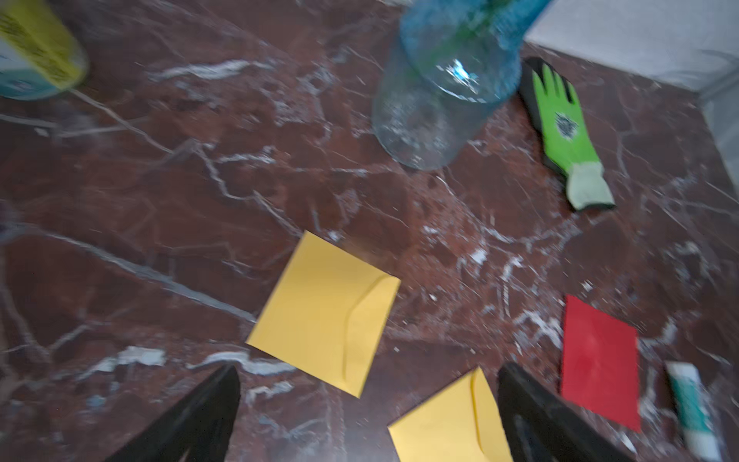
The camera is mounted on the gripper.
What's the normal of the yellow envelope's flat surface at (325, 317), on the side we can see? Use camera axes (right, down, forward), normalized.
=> x=0.24, y=-0.30, z=-0.92
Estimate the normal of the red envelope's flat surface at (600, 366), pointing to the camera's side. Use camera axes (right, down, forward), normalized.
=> x=0.26, y=-0.28, z=-0.92
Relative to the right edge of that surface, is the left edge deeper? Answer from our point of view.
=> No.
